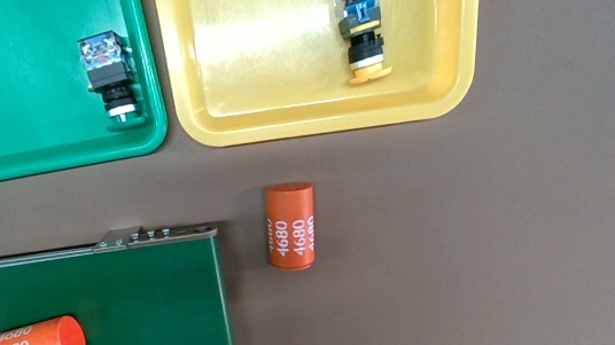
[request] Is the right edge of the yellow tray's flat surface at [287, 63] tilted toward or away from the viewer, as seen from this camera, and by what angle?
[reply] Away from the viewer by 4 deg.
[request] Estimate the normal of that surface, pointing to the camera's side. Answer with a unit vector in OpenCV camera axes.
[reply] [0.11, 0.17, -0.98]
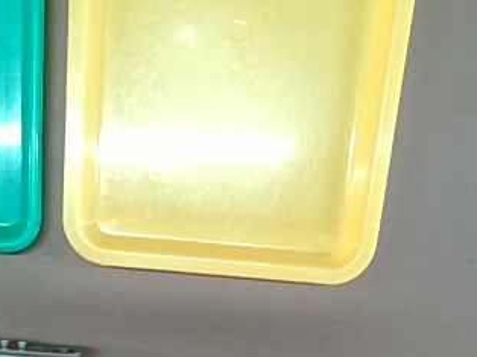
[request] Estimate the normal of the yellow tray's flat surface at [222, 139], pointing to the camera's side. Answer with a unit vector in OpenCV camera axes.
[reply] [0.11, -0.05, -0.99]
